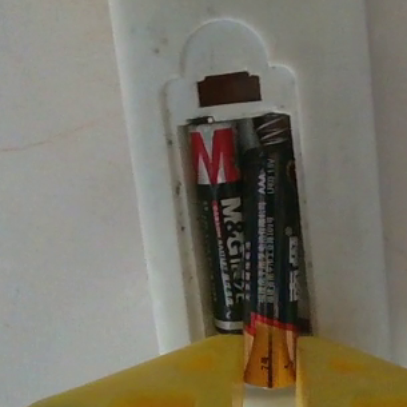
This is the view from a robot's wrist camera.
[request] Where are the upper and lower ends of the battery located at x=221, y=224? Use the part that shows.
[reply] x=211, y=118 and x=231, y=333
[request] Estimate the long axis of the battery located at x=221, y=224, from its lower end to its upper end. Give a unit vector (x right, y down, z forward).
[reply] (-0.10, -0.97, -0.20)
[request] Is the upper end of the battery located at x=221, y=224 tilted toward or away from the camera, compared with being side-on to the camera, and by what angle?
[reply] 15 degrees toward.
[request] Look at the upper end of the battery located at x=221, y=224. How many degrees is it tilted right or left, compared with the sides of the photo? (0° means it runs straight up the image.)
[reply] 5 degrees left.
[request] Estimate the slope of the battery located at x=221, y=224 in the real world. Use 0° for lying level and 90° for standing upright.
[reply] 0 degrees.
